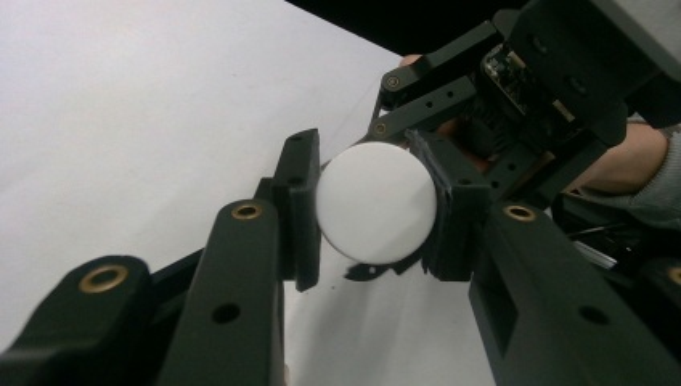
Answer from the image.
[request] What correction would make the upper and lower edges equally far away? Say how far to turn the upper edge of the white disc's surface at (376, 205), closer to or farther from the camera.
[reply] Turn it 6 degrees closer to the camera
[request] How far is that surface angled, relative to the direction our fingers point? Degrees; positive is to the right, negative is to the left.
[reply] -1
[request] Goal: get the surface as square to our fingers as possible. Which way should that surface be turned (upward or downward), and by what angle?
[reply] Turn it 26 degrees down
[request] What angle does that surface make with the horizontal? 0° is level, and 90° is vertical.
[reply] 38 degrees
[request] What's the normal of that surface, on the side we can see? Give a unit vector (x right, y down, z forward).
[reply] x=-0.02, y=-0.14, z=-0.99
